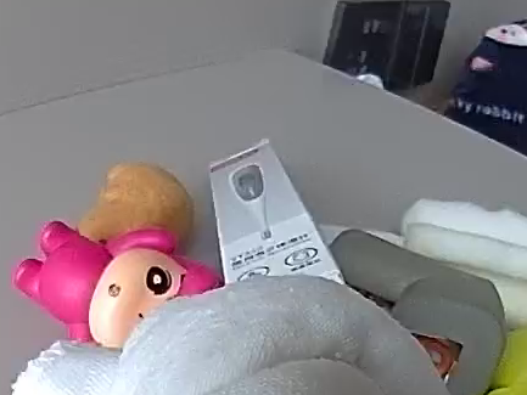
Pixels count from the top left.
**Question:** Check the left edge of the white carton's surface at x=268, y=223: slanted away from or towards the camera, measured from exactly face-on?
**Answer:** away from the camera

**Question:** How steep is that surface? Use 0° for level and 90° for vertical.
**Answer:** 32 degrees

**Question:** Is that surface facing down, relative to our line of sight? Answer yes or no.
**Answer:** no

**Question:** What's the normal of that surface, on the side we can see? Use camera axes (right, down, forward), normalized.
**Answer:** [-0.36, -0.88, -0.30]

